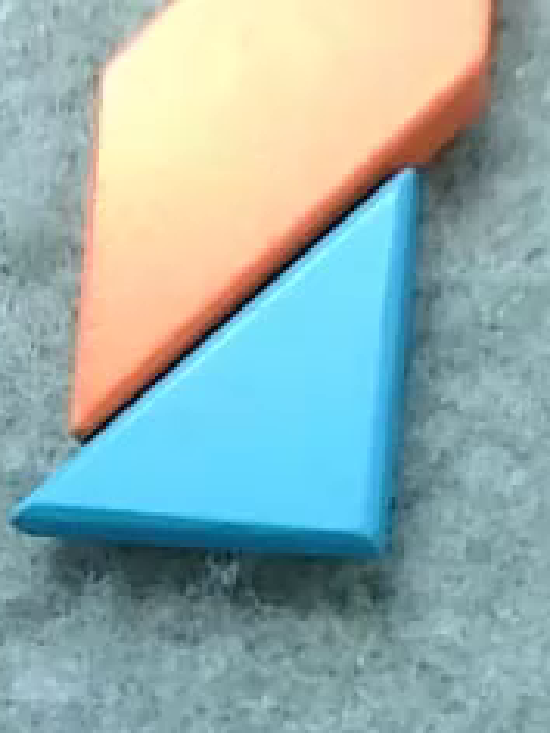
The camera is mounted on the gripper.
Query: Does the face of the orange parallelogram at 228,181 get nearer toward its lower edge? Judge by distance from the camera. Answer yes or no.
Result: Yes
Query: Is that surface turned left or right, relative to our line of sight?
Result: Left
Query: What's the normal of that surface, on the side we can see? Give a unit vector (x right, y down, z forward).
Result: (-0.12, -0.27, -0.95)
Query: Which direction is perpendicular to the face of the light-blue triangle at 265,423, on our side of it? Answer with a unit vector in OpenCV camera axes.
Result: (-0.11, -0.35, -0.93)
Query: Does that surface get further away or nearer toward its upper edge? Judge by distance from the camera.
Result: Further away
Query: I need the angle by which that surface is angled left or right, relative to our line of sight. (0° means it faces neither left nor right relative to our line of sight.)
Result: 7° left
